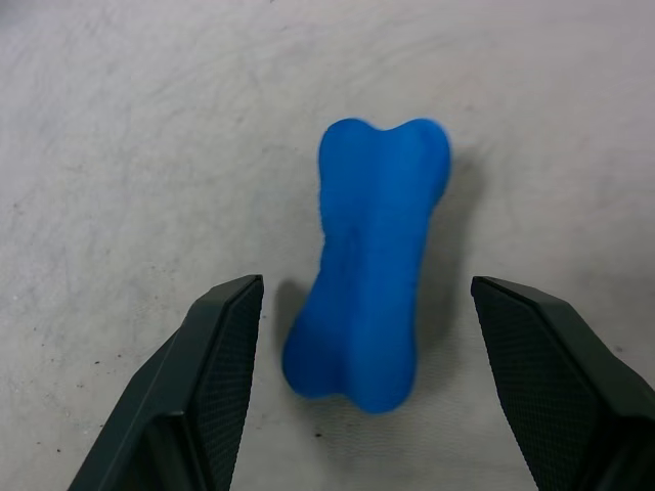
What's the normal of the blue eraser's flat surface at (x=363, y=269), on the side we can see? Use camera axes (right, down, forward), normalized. x=-0.44, y=-0.29, z=-0.85
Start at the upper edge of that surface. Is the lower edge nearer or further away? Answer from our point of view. nearer
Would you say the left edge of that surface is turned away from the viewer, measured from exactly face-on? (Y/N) Y
